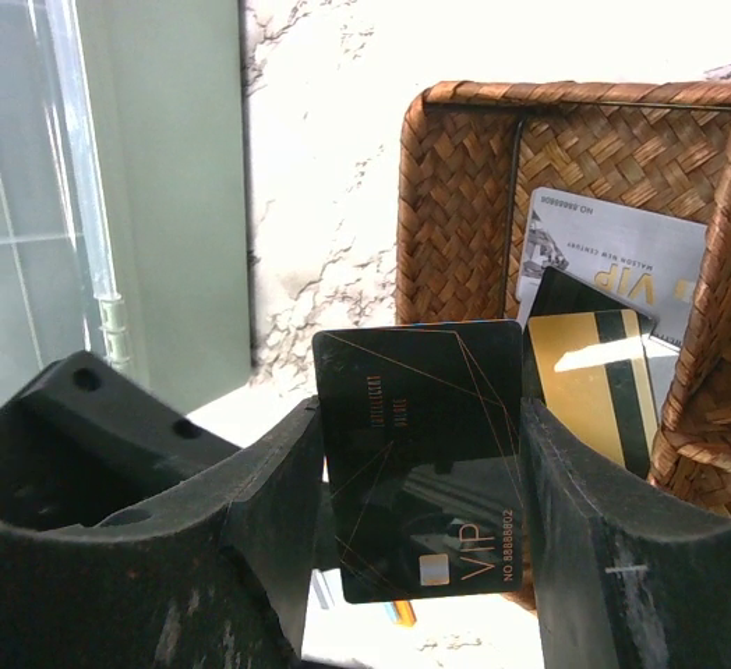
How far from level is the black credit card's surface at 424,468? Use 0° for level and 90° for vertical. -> 43 degrees.
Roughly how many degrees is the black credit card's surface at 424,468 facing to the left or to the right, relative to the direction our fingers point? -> Right by 5 degrees.
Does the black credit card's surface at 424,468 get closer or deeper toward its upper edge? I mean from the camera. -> Closer.
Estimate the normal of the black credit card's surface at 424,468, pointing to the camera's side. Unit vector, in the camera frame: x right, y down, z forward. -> [-0.09, 0.23, -0.97]
